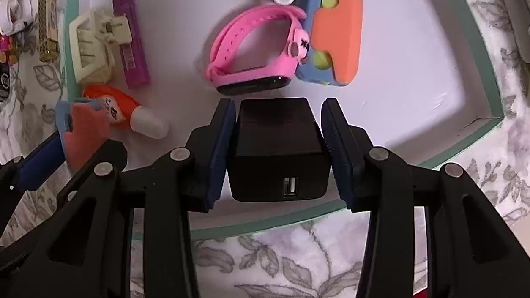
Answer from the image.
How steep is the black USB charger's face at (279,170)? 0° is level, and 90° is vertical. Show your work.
Normal (right, down, forward): [-0.01, 0.56, -0.83]
Up: [-0.12, 0.16, -0.98]
Result: 26°
